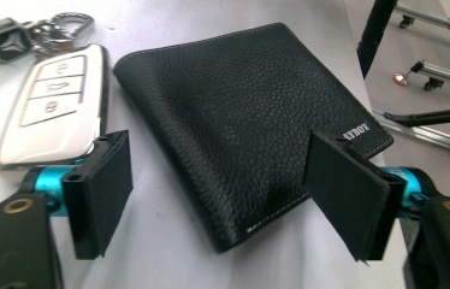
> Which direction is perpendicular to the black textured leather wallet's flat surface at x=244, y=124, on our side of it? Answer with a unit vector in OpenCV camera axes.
(0.26, -0.50, -0.82)
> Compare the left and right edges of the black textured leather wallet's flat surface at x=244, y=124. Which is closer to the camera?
the left edge
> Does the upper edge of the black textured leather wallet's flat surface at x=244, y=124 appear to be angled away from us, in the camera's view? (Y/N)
Y
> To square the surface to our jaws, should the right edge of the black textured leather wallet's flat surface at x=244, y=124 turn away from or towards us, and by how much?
turn it 10° towards us
